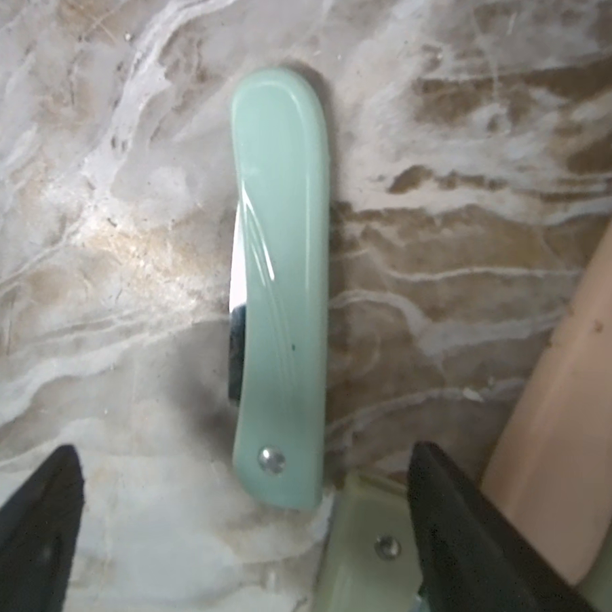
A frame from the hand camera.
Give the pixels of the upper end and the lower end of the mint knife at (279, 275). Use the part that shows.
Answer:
(279, 67) and (280, 510)
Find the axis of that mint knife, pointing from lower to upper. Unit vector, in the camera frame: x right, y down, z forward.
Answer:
[0.01, -0.96, -0.27]
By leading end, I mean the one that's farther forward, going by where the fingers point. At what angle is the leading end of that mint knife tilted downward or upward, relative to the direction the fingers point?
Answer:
68 degrees up
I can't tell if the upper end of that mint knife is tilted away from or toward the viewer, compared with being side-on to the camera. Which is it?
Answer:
toward
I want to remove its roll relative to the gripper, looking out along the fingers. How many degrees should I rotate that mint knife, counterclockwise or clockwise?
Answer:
turn it 1 degree CW
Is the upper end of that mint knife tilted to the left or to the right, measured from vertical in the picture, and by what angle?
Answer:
0 degrees
